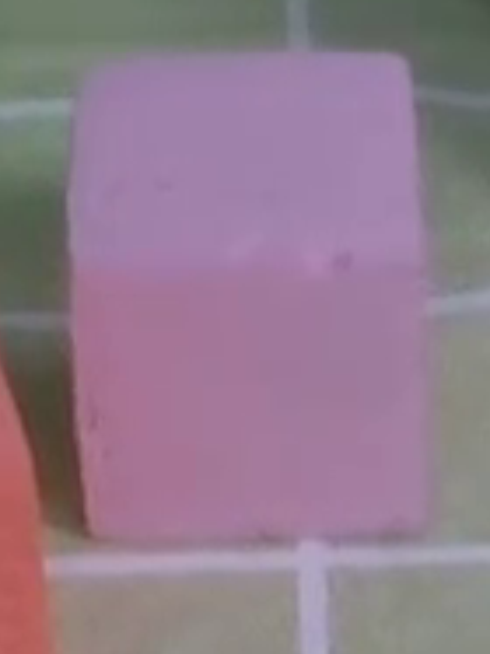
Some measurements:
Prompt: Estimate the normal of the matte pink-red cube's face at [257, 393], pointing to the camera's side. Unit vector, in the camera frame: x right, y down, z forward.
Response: [0.03, 0.62, -0.79]

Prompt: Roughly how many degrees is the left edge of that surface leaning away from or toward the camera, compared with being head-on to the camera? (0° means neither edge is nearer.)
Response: 2° toward the camera.

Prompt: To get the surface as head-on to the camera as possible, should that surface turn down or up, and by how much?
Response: Turn it 39° up.

